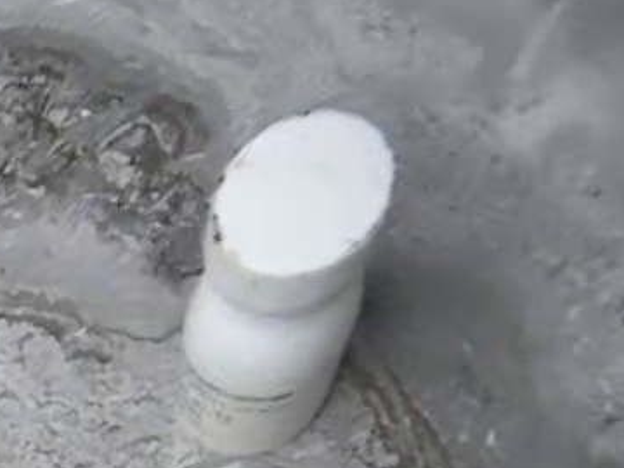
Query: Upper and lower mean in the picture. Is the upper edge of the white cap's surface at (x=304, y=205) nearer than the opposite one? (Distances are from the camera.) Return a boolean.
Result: False
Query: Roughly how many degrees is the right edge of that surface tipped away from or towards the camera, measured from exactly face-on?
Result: 6 degrees away
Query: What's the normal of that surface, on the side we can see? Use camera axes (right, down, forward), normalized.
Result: x=0.10, y=-0.51, z=-0.86
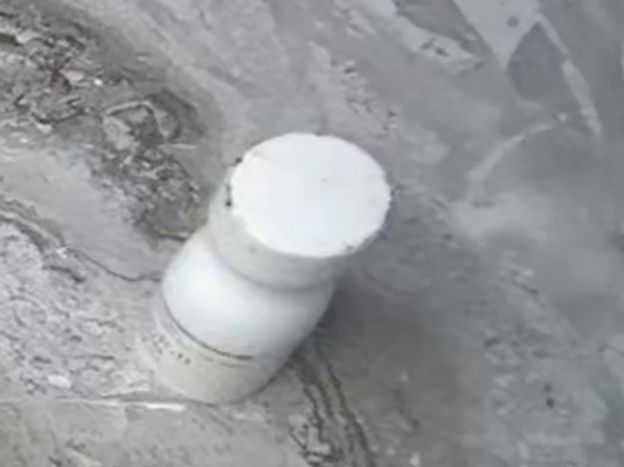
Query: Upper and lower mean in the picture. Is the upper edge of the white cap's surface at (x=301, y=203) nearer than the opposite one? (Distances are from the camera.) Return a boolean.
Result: False
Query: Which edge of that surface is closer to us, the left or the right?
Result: Left
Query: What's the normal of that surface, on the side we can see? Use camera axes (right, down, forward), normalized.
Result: x=0.31, y=-0.49, z=-0.82
